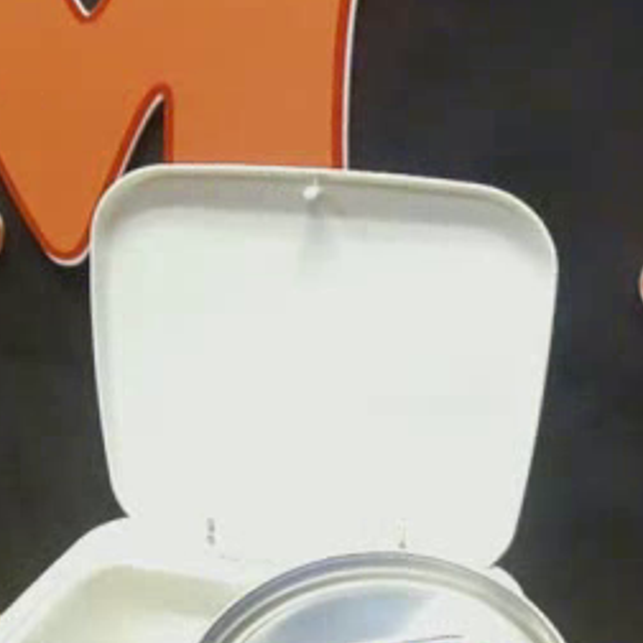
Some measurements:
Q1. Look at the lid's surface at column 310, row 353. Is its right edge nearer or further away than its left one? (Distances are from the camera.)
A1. Nearer.

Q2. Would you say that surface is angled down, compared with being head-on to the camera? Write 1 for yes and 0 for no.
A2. 1

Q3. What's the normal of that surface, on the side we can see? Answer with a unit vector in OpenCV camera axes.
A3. (-0.18, 0.26, -0.95)

